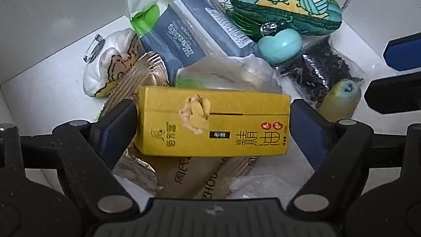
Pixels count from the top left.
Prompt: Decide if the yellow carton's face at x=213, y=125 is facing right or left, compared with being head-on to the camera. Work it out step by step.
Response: Normal (right, down, forward): x=0.20, y=0.00, z=-0.98
Result: right

